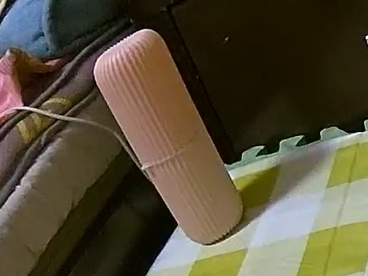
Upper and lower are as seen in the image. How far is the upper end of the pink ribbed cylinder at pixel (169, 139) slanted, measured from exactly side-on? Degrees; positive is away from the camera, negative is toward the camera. -20
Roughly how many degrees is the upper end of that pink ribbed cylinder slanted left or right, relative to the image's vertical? 27 degrees left
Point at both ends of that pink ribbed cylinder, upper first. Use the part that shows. (120, 40) and (223, 237)
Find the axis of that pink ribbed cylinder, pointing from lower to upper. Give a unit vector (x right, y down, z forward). x=-0.46, y=-0.82, z=-0.33
